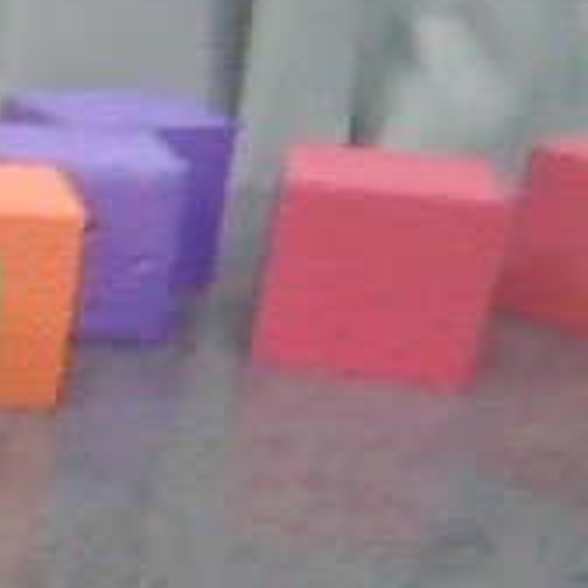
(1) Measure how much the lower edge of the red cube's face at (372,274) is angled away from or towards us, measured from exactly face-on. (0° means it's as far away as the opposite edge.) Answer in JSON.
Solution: {"direction": "away", "degrees": 16}
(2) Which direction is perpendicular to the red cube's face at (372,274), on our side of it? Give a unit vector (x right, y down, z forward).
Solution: (0.01, 0.28, -0.96)
